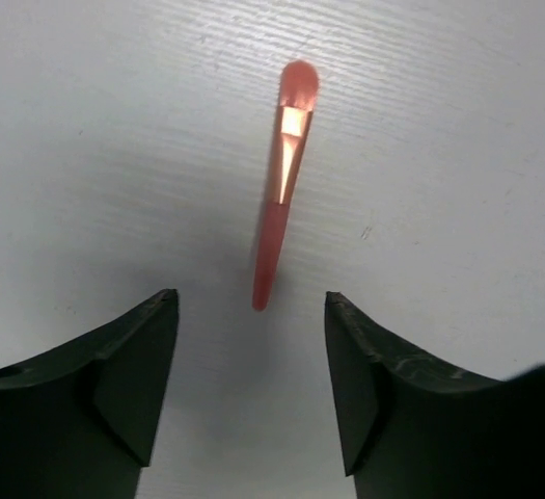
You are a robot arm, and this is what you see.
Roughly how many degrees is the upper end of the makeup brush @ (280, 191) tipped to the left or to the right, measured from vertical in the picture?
10° right
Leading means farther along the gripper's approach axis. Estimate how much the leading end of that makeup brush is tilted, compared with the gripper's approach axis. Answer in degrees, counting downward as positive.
-54
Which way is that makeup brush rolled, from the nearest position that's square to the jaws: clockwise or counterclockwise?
CW
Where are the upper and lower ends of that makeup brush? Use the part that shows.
(303, 61) and (259, 310)
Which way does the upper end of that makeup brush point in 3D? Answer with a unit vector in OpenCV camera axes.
[0.17, -0.95, -0.25]
